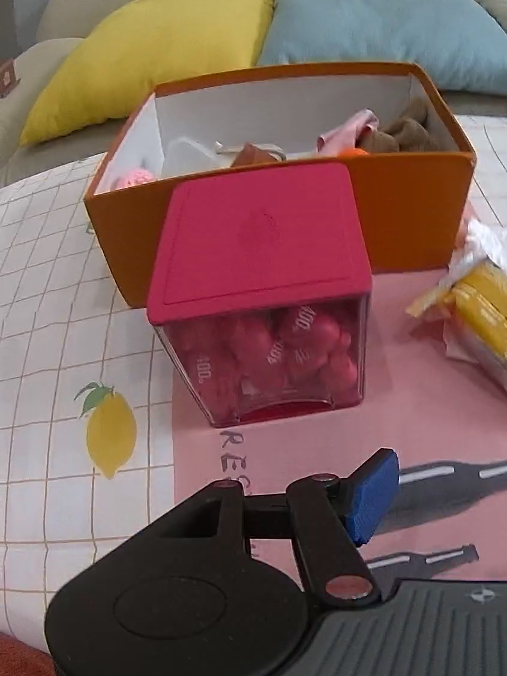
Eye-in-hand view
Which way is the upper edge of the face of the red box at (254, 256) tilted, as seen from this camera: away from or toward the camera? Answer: away from the camera
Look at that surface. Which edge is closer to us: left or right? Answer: the right edge
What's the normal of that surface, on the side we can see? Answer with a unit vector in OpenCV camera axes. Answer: x=-0.18, y=-0.57, z=-0.80
